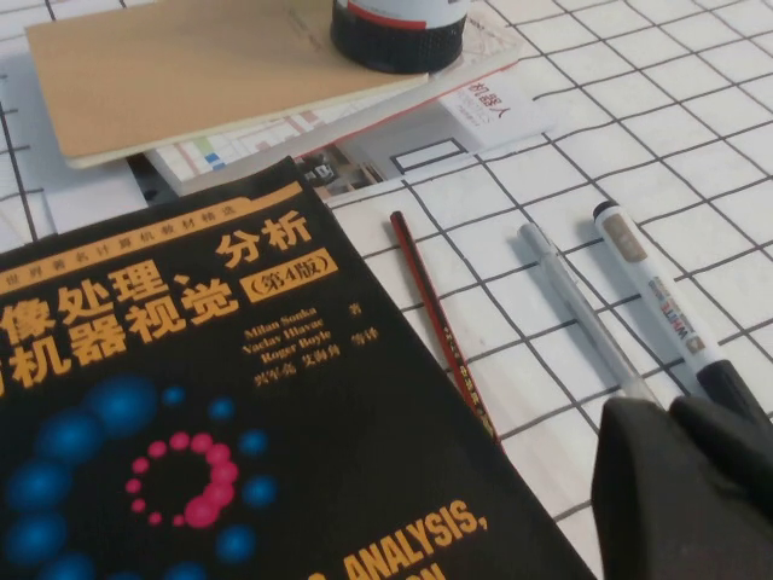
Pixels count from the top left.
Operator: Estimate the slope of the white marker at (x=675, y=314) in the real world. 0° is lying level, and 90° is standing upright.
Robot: 3°
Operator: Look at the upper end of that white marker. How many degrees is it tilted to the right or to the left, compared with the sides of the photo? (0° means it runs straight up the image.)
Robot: left by 34°
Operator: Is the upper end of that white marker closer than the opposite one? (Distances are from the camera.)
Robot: nope
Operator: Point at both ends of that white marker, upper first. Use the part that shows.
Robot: (x=599, y=204) and (x=757, y=434)
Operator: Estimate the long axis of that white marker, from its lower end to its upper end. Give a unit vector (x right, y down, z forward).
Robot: [-0.27, -0.73, 0.62]
